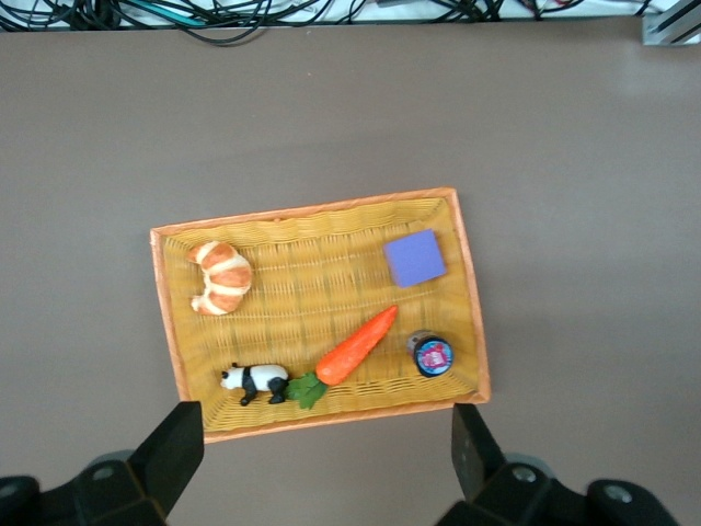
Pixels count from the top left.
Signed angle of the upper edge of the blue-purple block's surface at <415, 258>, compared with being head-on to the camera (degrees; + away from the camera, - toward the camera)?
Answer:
3
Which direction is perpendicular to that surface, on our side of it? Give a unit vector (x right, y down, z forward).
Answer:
(-0.01, -0.04, -1.00)
